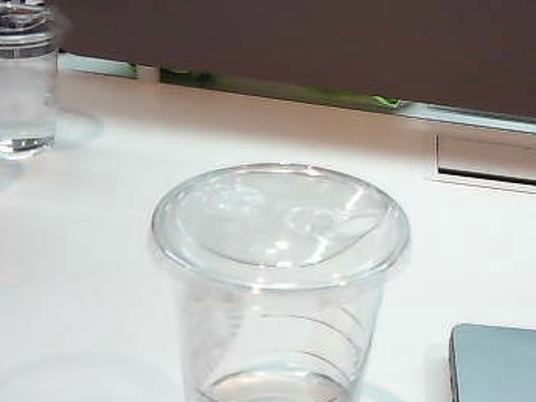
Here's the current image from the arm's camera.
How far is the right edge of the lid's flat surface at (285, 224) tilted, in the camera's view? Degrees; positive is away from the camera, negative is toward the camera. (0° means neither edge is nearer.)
2
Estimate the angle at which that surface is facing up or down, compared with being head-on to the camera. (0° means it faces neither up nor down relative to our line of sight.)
48 degrees up
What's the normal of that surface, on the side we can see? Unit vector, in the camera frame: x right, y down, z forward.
x=0.01, y=-0.76, z=-0.64
